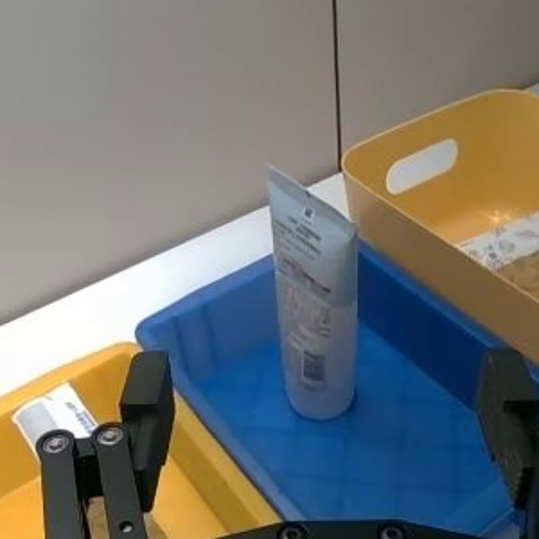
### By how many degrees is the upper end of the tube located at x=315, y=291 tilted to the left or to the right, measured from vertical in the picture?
To the left by 5°

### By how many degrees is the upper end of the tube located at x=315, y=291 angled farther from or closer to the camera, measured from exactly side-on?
Closer to the camera by 45°

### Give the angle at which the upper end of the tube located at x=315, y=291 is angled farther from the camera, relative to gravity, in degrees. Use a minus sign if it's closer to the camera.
-2

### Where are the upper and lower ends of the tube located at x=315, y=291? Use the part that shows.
x=304, y=164 and x=326, y=419

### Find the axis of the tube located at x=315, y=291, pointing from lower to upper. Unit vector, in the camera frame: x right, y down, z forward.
x=-0.10, y=-0.74, z=-0.66

